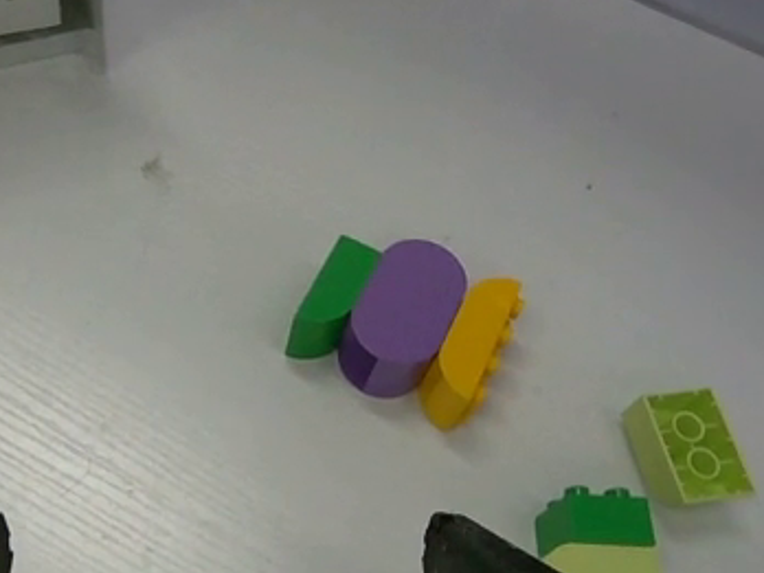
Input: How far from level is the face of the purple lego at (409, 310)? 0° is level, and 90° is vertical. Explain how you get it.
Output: Normal (right, down, forward): [0.22, -0.54, -0.81]
Up: [0.22, -0.55, -0.81]
Result: 1°
